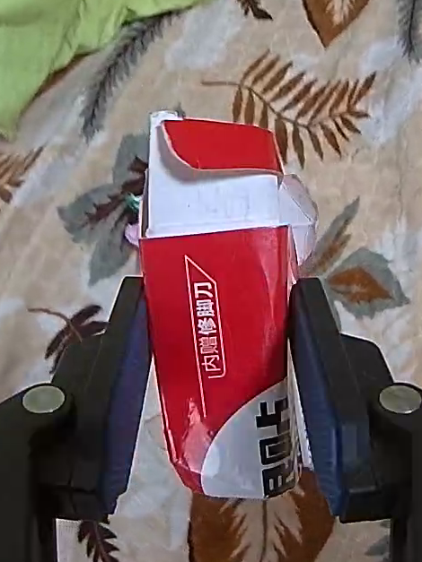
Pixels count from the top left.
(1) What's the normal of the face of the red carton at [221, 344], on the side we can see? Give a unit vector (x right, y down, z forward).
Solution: x=-0.04, y=0.14, z=-0.99
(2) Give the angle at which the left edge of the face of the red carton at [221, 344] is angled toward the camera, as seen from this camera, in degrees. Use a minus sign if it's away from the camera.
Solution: -1
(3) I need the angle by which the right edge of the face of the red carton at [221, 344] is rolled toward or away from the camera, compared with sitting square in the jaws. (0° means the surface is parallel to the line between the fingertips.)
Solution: 2° toward the camera
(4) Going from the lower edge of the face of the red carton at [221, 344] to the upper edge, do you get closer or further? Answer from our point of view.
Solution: Closer
